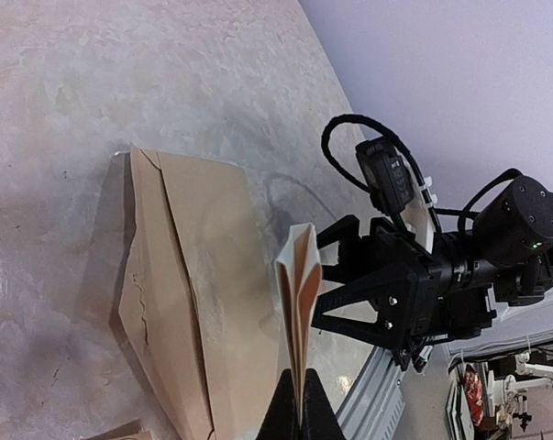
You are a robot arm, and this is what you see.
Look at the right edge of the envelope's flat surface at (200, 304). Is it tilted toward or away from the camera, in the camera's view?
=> away
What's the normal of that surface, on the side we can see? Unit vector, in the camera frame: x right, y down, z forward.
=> (0.75, -0.28, -0.61)
